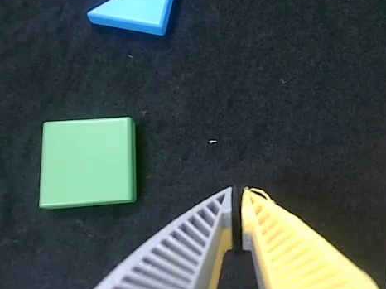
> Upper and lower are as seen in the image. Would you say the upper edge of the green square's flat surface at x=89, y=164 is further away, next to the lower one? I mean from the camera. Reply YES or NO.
YES
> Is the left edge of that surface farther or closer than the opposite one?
farther
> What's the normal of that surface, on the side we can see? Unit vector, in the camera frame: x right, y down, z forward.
x=-0.11, y=-0.24, z=-0.96
